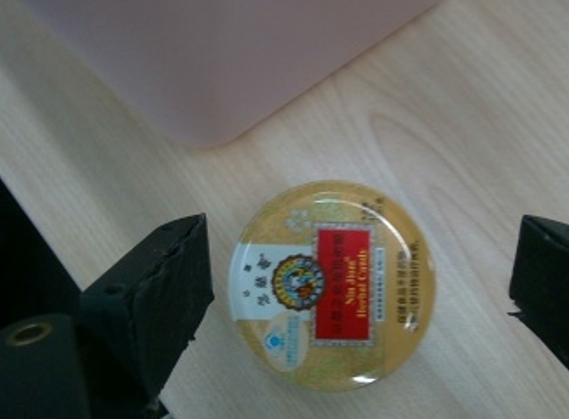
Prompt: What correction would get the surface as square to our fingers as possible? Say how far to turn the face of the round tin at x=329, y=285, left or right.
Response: Turn it left by 5°.

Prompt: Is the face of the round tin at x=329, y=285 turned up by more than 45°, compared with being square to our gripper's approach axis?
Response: Nope.

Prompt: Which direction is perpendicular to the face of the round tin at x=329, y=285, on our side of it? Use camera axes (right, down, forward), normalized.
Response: [-0.03, -0.16, -0.99]

